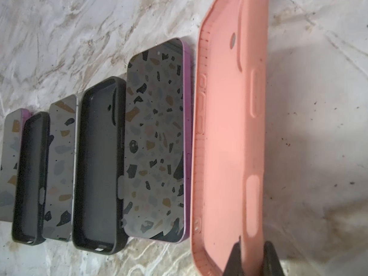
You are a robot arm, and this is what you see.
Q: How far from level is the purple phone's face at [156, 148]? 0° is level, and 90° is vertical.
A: 1°
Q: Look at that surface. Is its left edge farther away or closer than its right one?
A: farther away
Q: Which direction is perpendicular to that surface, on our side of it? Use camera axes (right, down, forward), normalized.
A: (-0.71, -0.09, -0.70)
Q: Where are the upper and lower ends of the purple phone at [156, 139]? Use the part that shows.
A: [162, 34] and [150, 247]
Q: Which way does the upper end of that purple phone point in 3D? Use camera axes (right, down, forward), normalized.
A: (0.04, -1.00, 0.08)
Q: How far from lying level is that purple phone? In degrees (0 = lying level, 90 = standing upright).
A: 1°
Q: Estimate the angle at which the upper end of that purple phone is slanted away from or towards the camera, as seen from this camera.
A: away by 5°
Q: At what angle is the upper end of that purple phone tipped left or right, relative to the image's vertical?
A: right by 3°
